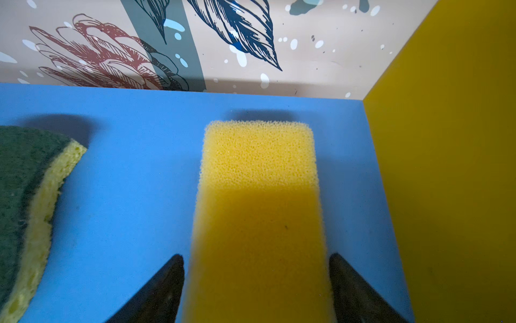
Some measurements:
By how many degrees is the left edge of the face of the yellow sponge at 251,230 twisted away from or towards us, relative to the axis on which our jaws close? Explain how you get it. Normal (right, down, forward): [0.02, -0.39, -0.92]
Line between the fingertips: [1.00, 0.00, 0.01]
Result: Towards by 1°.
